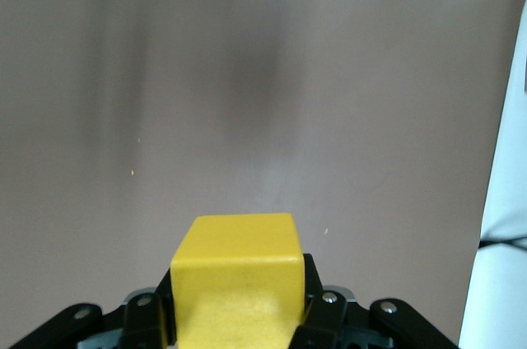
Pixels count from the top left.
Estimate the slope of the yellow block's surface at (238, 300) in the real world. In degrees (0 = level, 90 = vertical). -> 4°
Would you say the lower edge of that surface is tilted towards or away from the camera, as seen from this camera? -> away
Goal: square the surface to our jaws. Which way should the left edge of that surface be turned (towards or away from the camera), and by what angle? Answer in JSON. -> {"turn": "away", "degrees": 1}
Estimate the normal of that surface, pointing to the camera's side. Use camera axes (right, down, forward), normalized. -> [0.01, 0.10, -0.99]
